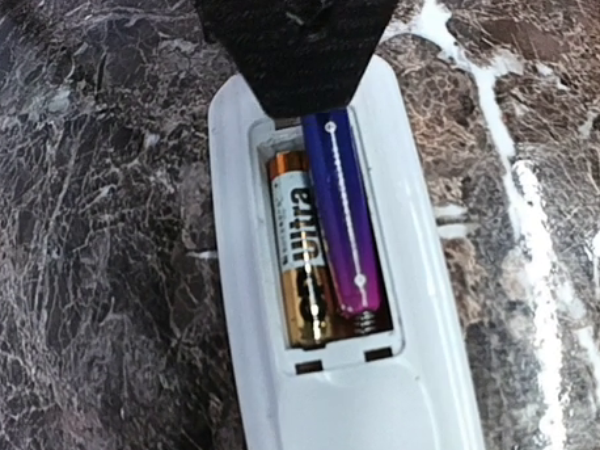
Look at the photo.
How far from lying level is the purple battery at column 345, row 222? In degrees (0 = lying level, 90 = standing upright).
8°

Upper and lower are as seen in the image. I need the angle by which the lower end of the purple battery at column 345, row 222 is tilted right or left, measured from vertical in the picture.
right by 11°

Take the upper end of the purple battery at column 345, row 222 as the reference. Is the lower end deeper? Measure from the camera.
nope

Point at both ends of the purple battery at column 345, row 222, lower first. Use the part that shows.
column 366, row 331 and column 325, row 112

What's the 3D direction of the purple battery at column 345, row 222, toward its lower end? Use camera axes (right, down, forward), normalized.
x=0.17, y=0.96, z=-0.22

